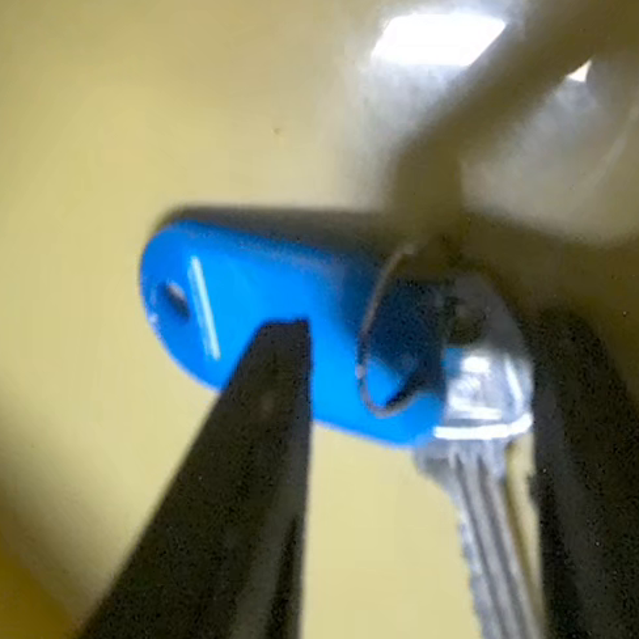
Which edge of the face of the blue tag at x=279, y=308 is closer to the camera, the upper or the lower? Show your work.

Normal (right, down, forward): [-0.55, 0.49, -0.68]
Result: The upper edge

